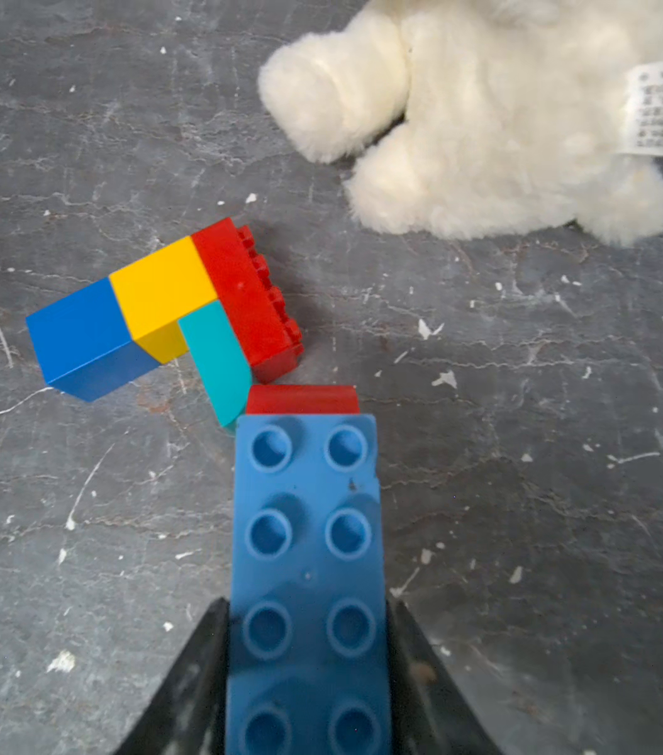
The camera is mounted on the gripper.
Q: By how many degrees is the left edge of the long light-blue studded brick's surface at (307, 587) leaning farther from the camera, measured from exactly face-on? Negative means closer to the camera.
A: 0
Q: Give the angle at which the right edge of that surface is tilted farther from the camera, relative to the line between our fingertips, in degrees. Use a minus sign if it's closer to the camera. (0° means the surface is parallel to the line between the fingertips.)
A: 1
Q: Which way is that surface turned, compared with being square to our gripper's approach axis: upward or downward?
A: upward
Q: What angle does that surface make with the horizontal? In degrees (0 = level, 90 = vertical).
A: 3 deg
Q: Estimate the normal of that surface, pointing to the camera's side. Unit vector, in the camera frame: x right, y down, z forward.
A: x=0.05, y=-0.26, z=-0.96
